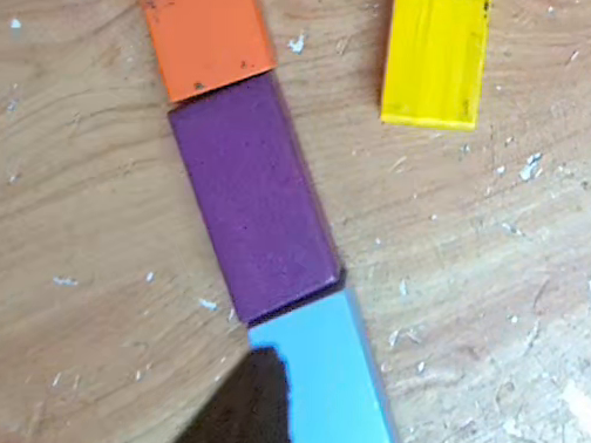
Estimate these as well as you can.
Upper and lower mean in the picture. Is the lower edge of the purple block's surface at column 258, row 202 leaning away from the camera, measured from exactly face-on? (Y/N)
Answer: Y
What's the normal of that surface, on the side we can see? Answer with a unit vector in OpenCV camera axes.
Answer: [-0.08, 0.25, -0.96]
